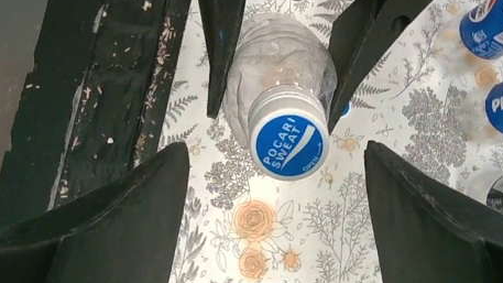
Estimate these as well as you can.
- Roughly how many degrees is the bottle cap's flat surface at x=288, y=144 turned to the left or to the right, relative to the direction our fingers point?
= to the right by 3°
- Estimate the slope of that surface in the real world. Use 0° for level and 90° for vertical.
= 28°
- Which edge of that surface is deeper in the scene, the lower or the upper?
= the lower edge
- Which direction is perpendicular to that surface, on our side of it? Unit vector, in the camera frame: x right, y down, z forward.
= (-0.03, 0.37, -0.93)
